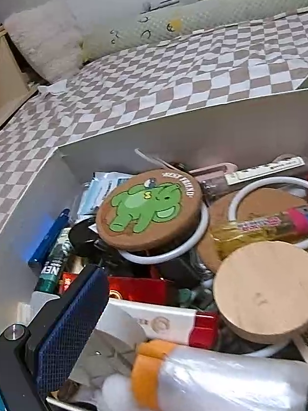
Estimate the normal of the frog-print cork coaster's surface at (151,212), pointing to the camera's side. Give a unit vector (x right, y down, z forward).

x=-0.33, y=-0.73, z=-0.61

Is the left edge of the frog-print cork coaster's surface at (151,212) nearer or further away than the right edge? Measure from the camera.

further away

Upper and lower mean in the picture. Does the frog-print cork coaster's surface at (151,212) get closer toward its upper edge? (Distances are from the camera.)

no

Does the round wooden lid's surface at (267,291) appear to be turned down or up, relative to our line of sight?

up

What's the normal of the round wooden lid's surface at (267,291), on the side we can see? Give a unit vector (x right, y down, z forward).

x=-0.26, y=-0.71, z=-0.65

